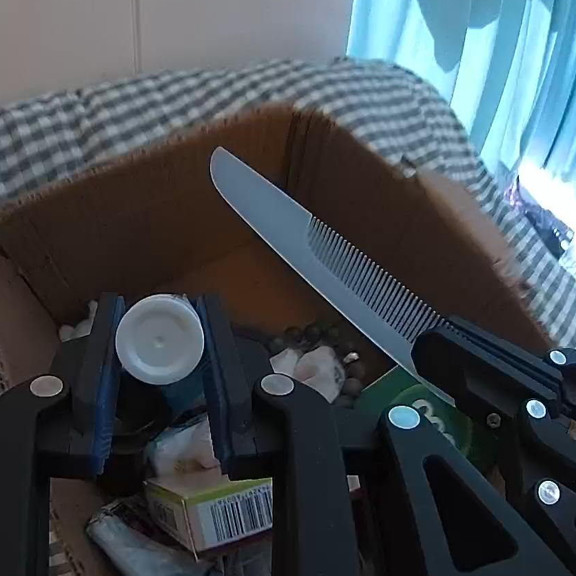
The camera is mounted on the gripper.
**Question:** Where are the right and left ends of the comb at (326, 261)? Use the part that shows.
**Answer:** (438, 369) and (208, 157)

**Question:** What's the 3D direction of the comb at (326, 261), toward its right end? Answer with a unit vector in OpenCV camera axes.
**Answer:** x=0.64, y=0.66, z=-0.40

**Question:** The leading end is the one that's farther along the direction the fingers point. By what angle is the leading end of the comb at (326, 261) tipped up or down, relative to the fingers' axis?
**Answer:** 22 deg up

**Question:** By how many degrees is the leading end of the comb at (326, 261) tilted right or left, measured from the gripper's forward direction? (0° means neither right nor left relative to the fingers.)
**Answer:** 30 deg left

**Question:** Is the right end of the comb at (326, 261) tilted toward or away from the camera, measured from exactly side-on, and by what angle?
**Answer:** 25 deg toward

